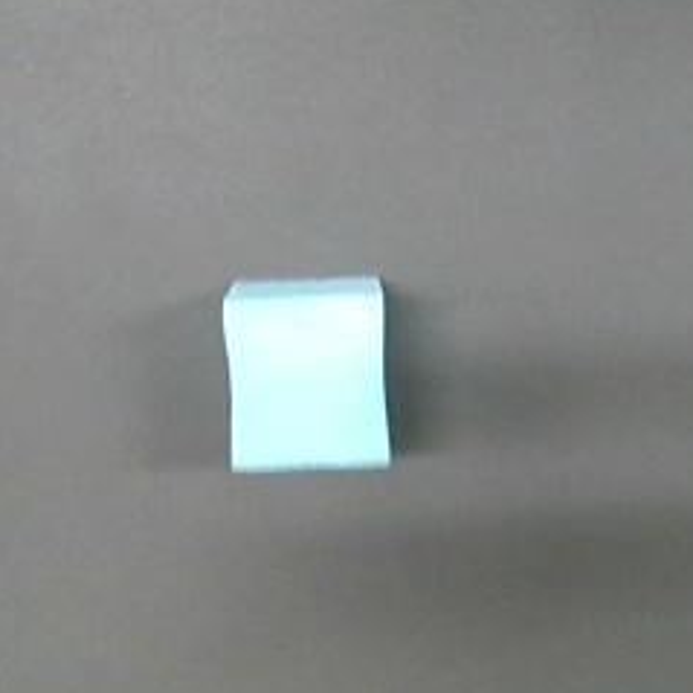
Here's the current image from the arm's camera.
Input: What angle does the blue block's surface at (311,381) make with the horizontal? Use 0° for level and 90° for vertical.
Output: 3 deg.
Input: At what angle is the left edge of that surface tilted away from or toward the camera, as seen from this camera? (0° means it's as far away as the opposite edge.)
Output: Away by 4 deg.
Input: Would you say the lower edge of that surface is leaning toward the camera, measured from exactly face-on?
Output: Nope.
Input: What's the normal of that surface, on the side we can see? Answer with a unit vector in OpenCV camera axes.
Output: x=-0.03, y=0.19, z=-0.98
